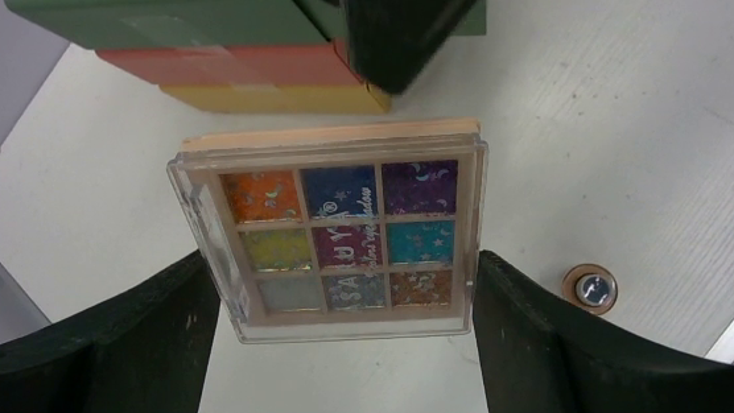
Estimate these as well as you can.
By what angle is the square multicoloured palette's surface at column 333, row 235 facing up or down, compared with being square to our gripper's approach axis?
up by 9 degrees

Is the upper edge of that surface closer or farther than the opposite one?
closer

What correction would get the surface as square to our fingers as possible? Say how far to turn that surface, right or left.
0 degrees

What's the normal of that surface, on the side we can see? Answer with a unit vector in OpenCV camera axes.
[0.00, 0.67, -0.74]

